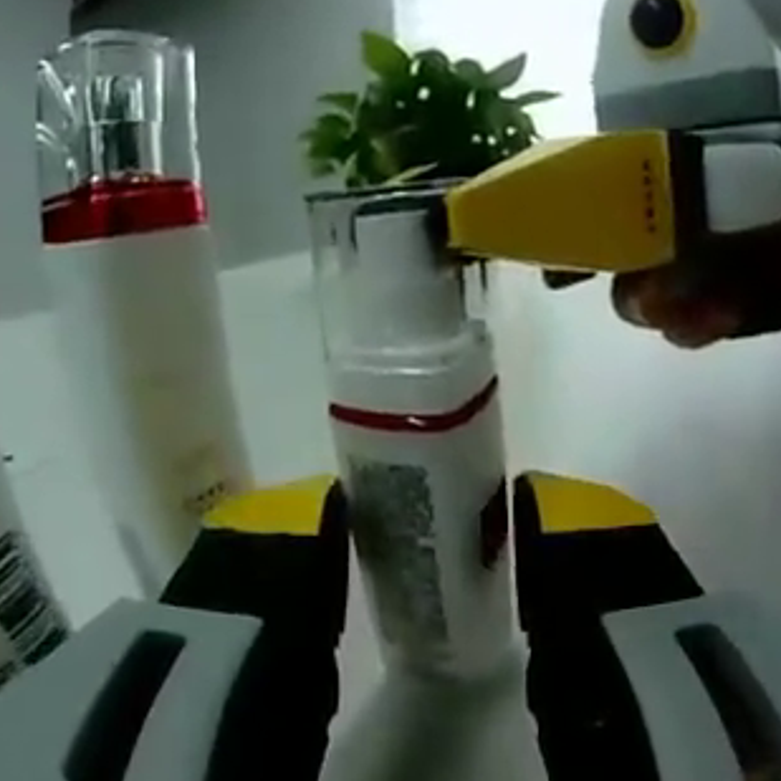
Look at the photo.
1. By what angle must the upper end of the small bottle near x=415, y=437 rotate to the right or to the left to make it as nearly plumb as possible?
Turn it right by 2°.
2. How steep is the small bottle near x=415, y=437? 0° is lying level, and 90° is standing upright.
82°.
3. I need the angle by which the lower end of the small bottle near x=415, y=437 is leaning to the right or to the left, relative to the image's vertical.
Right by 9°.
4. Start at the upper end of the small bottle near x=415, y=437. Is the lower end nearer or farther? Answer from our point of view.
Farther.
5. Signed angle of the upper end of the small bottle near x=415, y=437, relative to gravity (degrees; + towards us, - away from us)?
-7
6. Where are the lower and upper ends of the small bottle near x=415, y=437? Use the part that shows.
x=455, y=680 and x=380, y=189
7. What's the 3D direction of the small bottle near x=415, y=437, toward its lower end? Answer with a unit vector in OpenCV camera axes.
x=0.14, y=0.96, z=0.22
